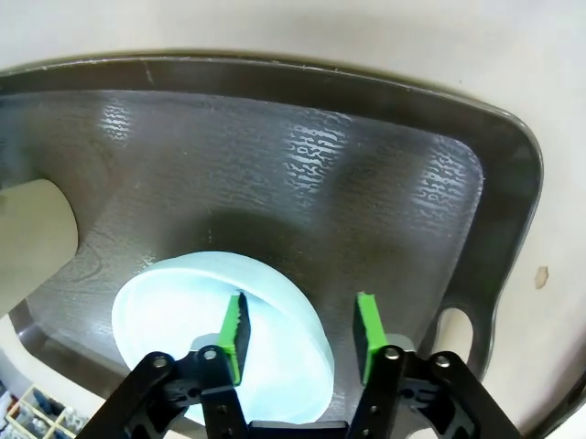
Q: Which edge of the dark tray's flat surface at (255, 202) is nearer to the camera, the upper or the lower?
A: Upper.
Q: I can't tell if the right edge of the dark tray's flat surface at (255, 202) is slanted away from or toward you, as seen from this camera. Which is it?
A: Toward.
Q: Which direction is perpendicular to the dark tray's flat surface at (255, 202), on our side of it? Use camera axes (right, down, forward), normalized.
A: (-0.20, 0.38, -0.91)
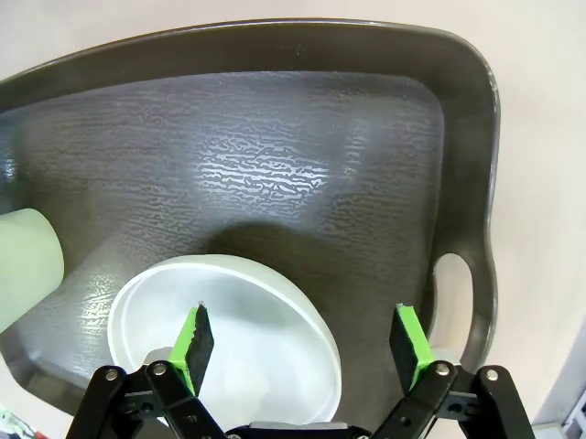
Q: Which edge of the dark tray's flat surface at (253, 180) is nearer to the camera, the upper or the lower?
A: Upper.
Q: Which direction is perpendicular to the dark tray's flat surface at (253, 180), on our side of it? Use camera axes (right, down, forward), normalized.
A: (-0.13, 0.25, -0.96)
